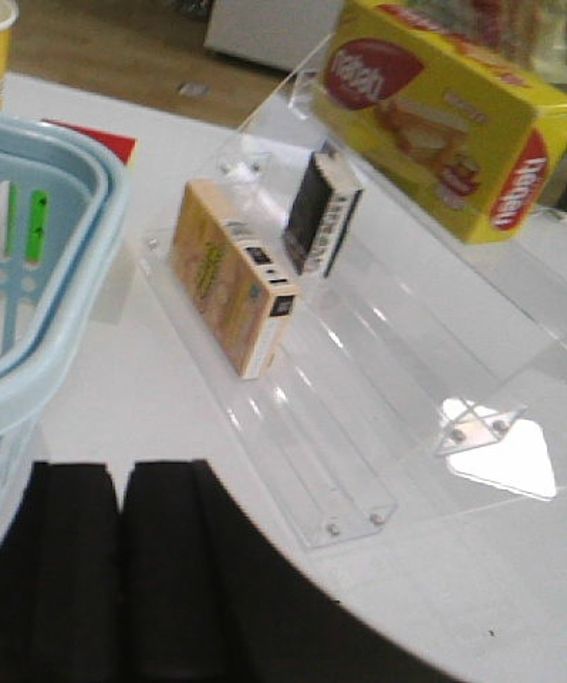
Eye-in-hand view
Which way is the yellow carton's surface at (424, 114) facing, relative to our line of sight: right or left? Left
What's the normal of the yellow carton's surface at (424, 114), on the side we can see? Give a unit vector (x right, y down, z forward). (-0.83, 0.13, -0.54)
